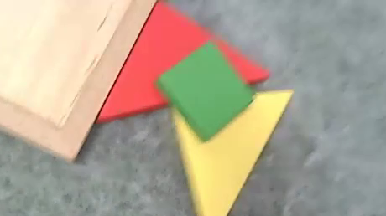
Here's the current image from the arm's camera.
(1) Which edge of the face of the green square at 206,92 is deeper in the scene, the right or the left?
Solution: The right edge.
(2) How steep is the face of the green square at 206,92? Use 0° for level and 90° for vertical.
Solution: 3 deg.
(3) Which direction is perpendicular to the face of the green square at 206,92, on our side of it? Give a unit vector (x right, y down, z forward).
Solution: (0.35, -0.33, -0.88)
